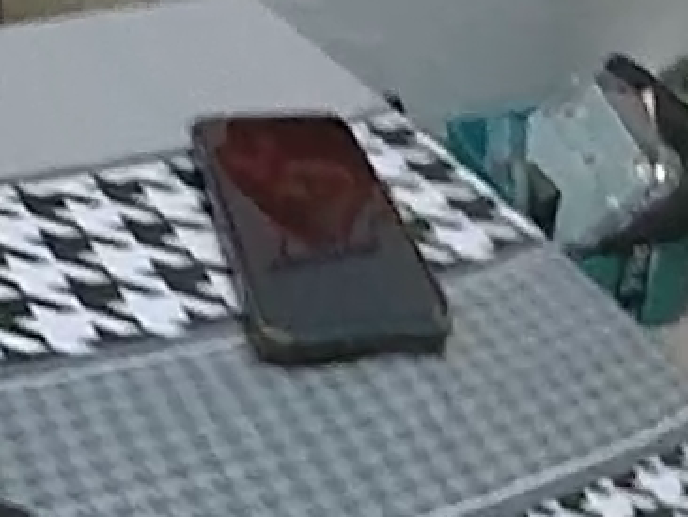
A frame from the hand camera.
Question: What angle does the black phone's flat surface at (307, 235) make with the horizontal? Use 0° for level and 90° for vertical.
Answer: 1°

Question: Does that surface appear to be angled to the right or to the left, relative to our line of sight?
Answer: to the right

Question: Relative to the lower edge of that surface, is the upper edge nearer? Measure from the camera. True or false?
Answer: false

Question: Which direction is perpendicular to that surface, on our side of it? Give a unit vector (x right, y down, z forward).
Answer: (0.13, -0.81, -0.57)

